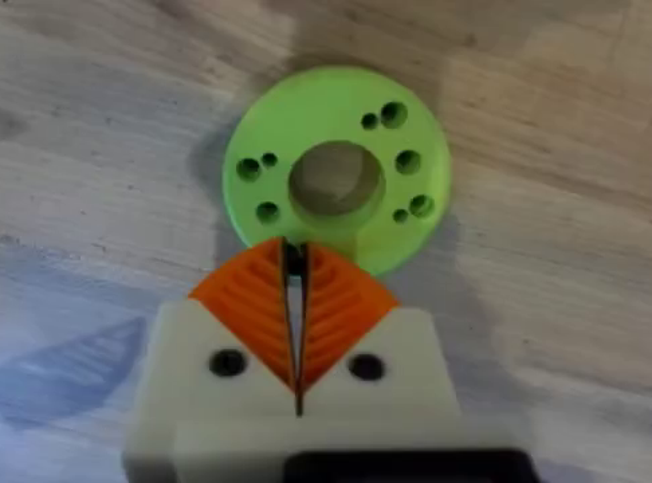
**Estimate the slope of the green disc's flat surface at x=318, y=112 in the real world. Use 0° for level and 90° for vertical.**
0 deg

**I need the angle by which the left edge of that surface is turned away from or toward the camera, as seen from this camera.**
3 deg toward the camera

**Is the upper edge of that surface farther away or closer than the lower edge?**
closer

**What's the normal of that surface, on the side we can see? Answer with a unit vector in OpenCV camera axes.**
[0.06, 0.42, -0.91]

